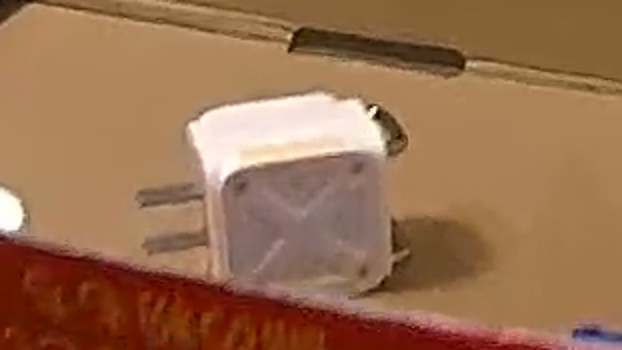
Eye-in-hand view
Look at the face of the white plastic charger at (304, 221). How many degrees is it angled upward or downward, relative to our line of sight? Down by 28 degrees.
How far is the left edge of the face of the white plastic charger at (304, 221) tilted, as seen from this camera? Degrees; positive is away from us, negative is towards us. -17
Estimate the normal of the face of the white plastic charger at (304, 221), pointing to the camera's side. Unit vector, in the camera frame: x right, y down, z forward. (0.27, 0.43, -0.86)
